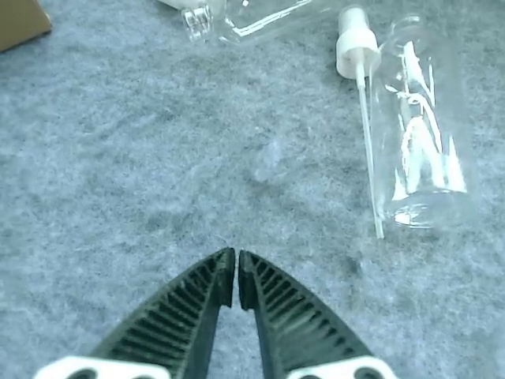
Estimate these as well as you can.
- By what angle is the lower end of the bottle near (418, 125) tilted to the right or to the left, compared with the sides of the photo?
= To the right by 1 degree.
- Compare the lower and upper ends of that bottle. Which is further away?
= The upper end.
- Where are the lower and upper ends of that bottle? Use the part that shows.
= (420, 227) and (415, 13)
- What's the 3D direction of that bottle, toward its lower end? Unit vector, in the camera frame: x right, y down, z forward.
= [-0.17, 0.90, -0.41]
